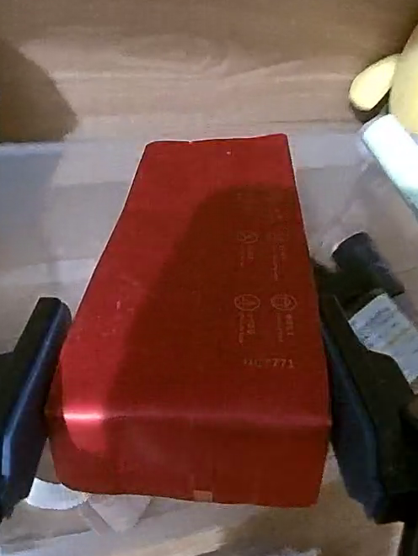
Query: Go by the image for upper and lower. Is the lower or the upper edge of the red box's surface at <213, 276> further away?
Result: Upper
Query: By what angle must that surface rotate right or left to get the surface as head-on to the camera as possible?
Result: Turn it 2° right
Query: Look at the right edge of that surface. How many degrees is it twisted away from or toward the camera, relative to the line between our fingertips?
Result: 4° toward
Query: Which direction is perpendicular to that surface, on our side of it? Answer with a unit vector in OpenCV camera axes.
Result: x=-0.03, y=-0.79, z=-0.61
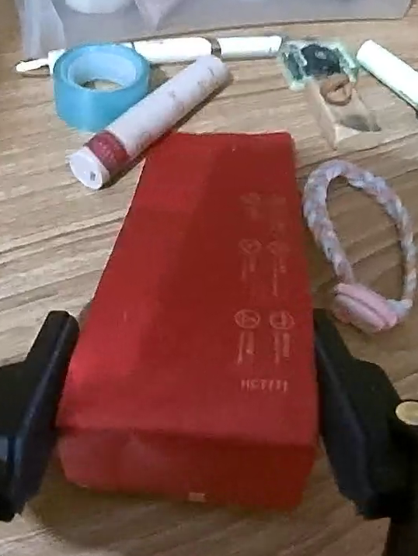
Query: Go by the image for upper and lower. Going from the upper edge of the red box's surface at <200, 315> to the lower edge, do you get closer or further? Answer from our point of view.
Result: Closer
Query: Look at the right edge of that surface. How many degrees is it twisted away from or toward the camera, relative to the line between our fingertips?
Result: 3° toward
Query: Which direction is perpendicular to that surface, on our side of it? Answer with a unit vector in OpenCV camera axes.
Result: x=-0.01, y=-0.73, z=-0.68
